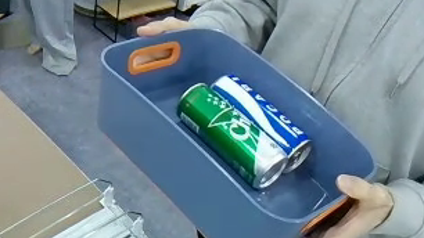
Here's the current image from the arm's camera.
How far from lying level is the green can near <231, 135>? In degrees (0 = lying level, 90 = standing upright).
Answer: 0°
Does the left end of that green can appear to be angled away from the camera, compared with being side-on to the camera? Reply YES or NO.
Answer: YES
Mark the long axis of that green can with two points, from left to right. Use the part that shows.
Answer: <184, 94> and <277, 178>
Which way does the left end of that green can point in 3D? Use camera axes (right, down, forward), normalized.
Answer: [-0.67, -0.60, 0.44]
